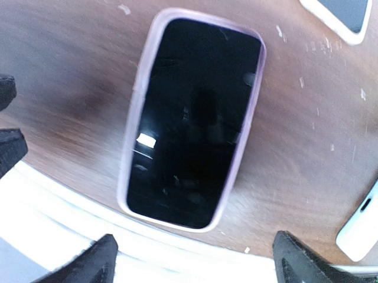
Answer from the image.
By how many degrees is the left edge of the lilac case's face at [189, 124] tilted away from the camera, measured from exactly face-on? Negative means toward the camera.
0

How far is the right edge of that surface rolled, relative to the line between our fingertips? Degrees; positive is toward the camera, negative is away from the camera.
-1

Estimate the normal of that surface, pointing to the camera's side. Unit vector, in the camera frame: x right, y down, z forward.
[-0.01, 0.17, -0.99]

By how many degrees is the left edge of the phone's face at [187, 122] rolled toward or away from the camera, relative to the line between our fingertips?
1° toward

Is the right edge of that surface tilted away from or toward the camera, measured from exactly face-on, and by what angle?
1° toward

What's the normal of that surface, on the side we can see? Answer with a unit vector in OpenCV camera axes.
[-0.01, 0.17, -0.99]

